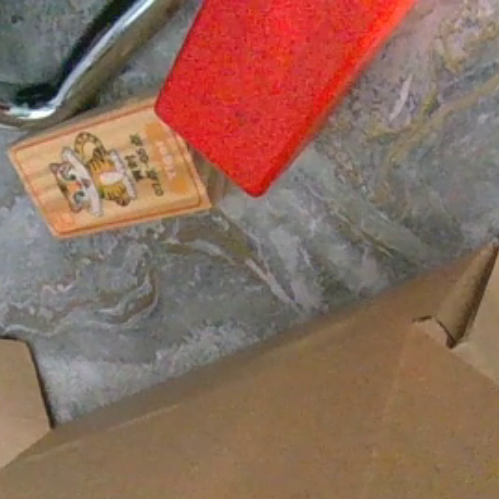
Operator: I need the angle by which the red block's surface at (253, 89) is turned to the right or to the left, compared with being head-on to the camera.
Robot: left by 27°
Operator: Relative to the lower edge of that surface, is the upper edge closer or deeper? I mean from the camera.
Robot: closer
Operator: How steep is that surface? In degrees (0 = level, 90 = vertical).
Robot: 2°
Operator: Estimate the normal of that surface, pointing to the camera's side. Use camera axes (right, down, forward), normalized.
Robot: (-0.43, 0.50, -0.76)
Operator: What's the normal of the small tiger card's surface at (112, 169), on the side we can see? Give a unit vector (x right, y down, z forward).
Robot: (-0.44, 0.49, -0.76)
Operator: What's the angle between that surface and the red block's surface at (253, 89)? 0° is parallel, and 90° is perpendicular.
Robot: 1°
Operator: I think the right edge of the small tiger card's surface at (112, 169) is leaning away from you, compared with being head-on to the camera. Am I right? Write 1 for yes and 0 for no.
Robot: 0
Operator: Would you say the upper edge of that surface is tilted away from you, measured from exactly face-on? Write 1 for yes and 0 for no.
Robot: 0
